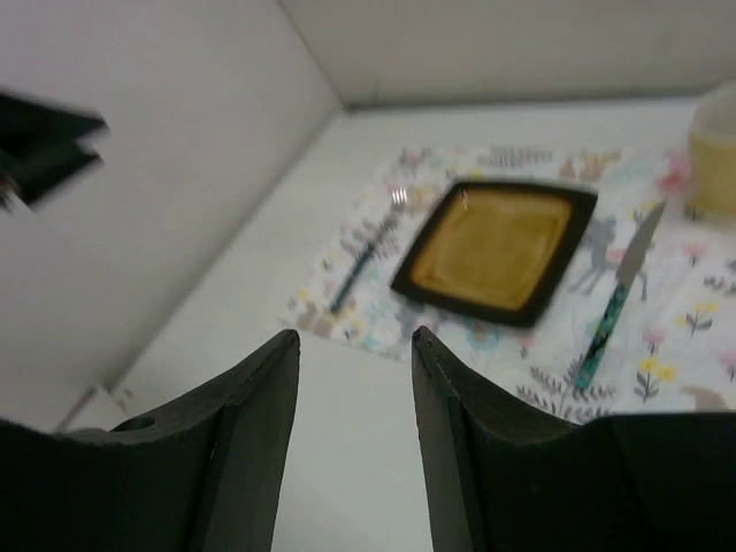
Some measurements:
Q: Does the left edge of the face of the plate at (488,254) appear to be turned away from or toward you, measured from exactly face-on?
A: Away.
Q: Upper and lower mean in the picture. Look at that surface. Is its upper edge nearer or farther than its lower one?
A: Farther.
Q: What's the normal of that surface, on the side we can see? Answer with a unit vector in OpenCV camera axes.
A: x=-0.46, y=-0.58, z=-0.67
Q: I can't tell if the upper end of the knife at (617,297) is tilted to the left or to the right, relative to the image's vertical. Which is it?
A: Right.
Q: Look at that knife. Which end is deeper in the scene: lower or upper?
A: Upper.
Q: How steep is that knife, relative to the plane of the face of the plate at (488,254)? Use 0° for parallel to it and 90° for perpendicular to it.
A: 0 deg.
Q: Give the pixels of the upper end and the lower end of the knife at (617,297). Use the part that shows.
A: (658,200) and (579,389)
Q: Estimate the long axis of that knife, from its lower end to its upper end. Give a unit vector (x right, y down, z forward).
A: x=0.52, y=-0.78, z=0.34
